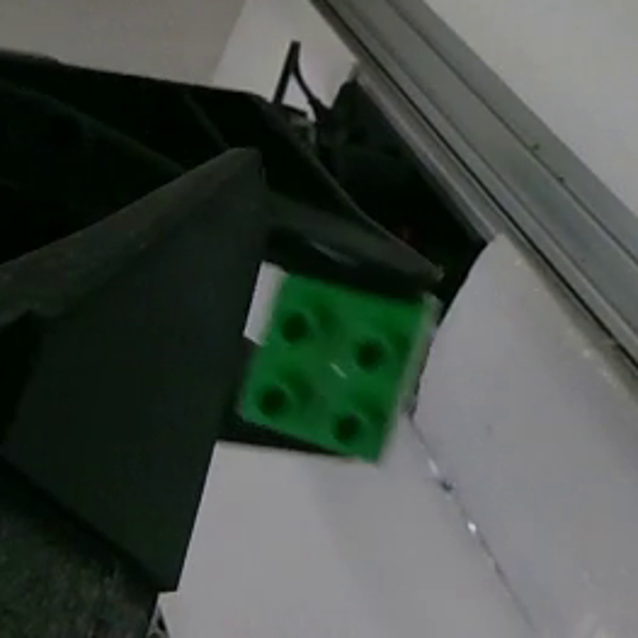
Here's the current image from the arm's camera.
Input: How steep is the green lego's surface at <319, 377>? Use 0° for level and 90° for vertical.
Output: 43°.
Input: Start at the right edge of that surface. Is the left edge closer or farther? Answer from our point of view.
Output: Farther.
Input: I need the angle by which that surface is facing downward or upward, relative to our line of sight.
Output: 16° down.
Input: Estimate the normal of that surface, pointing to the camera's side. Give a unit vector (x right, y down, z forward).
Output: [-0.27, 0.21, -0.94]
